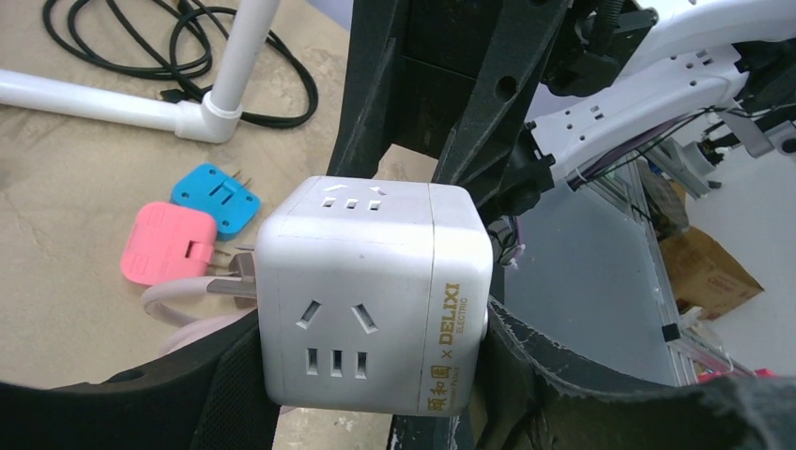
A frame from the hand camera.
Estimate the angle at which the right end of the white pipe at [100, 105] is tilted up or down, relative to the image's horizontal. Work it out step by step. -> Ends: right [179, 118]; left [0, 87]
Result: Down by 10 degrees.
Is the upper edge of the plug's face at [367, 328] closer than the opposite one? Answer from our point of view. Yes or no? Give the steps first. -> Normal (right, down, forward): [-0.04, 0.31, -0.95]
Result: Yes.
